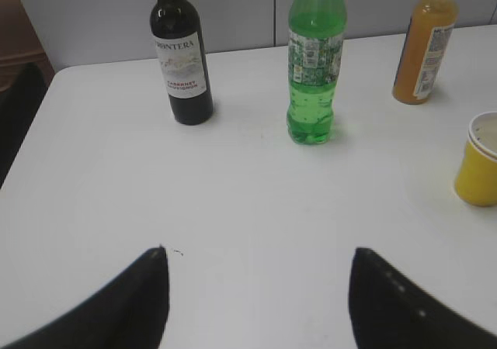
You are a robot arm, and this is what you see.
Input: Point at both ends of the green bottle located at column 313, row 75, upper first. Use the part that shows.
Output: column 320, row 0 and column 307, row 144
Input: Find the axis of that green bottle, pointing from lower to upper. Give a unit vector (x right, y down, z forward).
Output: x=-0.06, y=-0.62, z=-0.78
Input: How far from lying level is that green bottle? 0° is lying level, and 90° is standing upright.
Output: 85°
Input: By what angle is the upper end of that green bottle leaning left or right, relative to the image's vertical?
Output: right by 5°
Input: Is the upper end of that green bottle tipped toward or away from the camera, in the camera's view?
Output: toward
